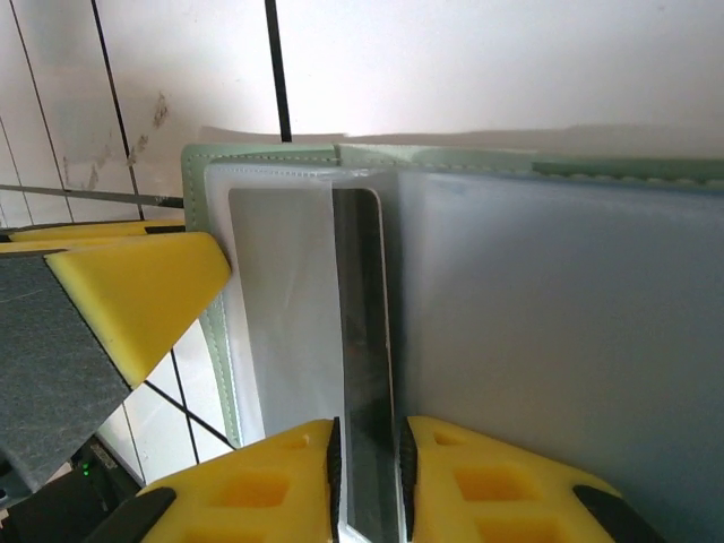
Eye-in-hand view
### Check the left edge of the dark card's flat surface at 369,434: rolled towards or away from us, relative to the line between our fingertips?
Away.

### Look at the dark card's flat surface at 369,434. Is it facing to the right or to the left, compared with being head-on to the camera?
Left.

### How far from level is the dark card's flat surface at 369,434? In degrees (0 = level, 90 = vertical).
11 degrees.

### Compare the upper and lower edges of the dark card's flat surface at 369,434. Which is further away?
Lower.

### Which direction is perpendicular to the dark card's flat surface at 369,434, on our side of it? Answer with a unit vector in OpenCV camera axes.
x=-0.54, y=0.20, z=-0.81

